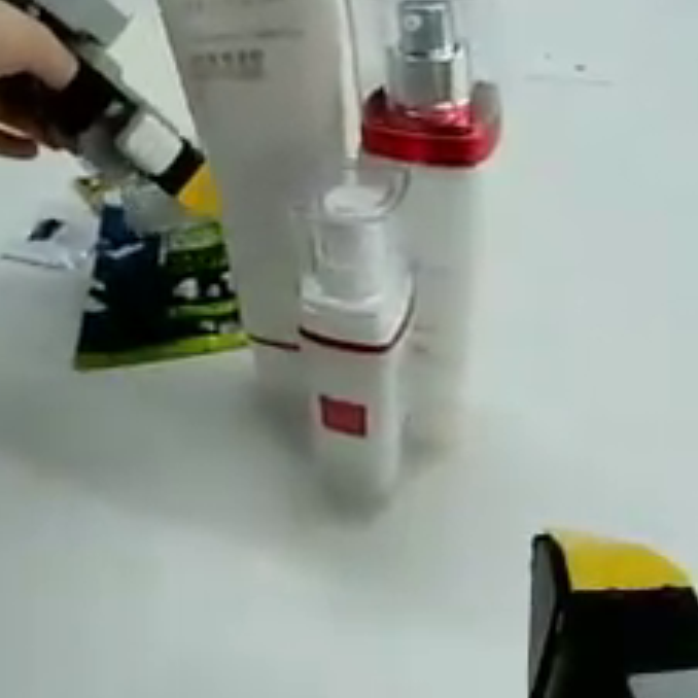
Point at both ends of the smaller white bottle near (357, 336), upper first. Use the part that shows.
(348, 171) and (357, 502)
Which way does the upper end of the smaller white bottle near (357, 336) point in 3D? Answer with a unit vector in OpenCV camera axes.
(-0.03, -0.78, -0.63)
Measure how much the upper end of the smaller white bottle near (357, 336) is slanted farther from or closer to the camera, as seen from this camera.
41 degrees closer
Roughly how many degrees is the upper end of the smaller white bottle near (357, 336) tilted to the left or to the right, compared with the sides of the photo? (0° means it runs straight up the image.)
2 degrees left
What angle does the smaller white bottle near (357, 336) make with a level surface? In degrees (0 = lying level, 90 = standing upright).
84 degrees
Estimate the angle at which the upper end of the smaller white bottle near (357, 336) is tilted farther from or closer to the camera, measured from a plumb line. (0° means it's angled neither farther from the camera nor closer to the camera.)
6 degrees farther
